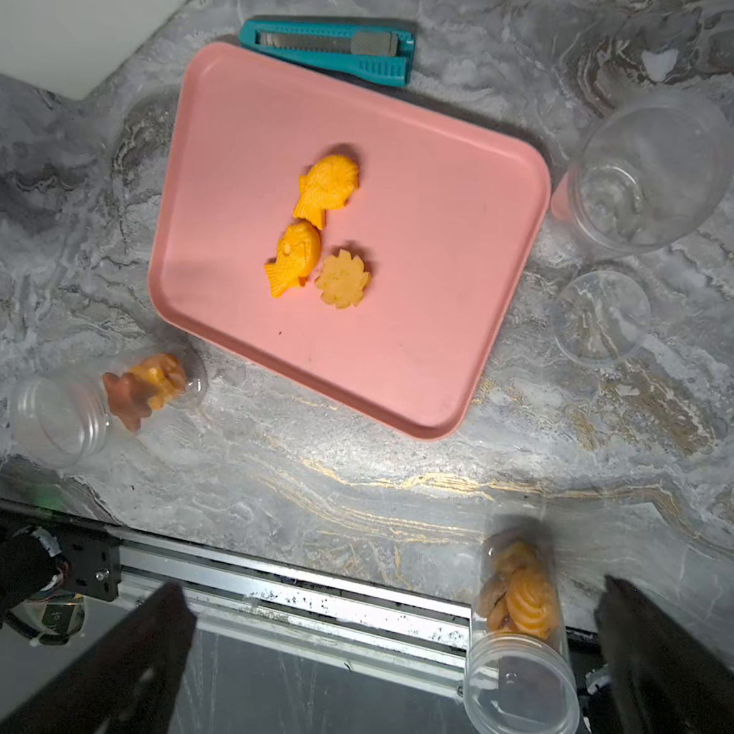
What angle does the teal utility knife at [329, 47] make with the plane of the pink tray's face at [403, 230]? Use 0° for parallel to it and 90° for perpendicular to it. 4 degrees
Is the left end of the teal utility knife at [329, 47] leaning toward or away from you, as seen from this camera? away from me
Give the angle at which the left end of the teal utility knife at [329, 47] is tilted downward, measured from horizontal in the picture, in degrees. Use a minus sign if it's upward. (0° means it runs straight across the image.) -9
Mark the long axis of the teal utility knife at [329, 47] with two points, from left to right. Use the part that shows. [238, 32] and [413, 61]
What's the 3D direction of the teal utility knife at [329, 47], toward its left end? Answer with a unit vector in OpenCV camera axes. [-0.89, -0.31, 0.32]
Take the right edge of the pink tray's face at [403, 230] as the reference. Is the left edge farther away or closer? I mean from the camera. farther away
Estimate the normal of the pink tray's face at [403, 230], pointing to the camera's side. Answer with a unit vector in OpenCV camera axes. [-0.32, 0.17, -0.93]
